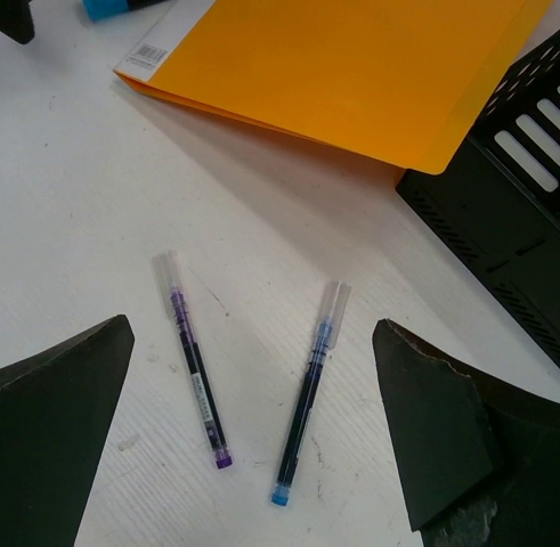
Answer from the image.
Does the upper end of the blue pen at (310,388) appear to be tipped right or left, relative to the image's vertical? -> right
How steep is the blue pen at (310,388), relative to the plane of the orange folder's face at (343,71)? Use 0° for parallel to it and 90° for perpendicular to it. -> 4 degrees
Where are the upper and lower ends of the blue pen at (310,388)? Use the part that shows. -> (340,282) and (276,504)
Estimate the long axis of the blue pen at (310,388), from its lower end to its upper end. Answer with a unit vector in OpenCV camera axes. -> (0.30, -0.90, 0.33)
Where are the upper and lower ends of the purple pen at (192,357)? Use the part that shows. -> (162,252) and (225,467)
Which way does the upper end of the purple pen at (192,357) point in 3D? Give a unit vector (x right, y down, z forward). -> (-0.34, -0.89, 0.31)
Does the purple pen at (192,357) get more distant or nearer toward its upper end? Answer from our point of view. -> more distant
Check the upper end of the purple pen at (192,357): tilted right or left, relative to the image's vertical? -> left
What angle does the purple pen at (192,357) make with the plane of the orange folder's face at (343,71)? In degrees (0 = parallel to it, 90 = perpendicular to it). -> 13 degrees
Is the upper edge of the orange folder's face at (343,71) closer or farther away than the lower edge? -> farther away
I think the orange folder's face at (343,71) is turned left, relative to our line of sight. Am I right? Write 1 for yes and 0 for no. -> 1
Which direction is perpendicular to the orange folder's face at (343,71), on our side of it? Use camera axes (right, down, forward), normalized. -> (-0.23, -0.46, -0.86)
